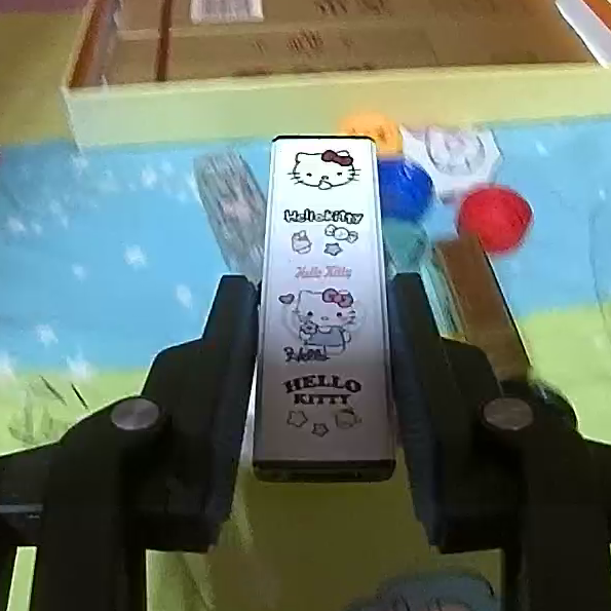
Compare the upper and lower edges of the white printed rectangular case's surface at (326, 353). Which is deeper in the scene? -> the upper edge
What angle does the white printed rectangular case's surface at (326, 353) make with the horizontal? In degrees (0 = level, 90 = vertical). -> 7°
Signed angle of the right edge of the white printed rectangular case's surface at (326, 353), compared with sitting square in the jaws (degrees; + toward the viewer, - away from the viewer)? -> 0
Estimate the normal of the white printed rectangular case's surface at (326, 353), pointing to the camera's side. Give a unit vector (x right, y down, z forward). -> (-0.02, -0.46, -0.89)
